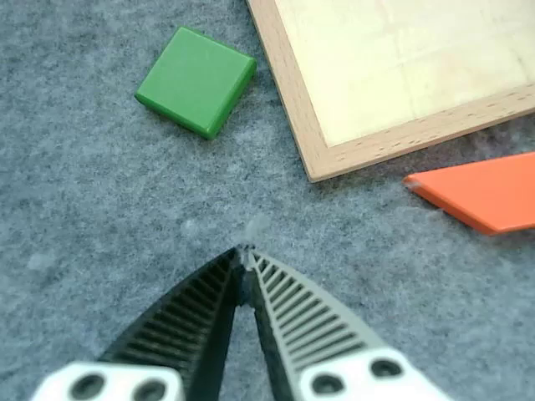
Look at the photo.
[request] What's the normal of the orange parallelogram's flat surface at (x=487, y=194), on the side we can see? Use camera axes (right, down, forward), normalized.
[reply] x=-0.11, y=-0.21, z=-0.97
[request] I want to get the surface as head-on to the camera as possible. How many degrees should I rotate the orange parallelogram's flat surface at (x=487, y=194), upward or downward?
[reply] Turn it 14° downward
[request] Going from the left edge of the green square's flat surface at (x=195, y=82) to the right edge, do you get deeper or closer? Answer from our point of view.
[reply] Closer
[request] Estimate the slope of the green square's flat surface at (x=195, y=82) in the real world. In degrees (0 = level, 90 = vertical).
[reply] 1°
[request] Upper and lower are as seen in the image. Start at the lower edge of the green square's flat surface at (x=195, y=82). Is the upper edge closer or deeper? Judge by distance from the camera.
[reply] Deeper
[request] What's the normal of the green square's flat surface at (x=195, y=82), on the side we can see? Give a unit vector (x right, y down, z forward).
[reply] x=-0.09, y=-0.18, z=-0.98
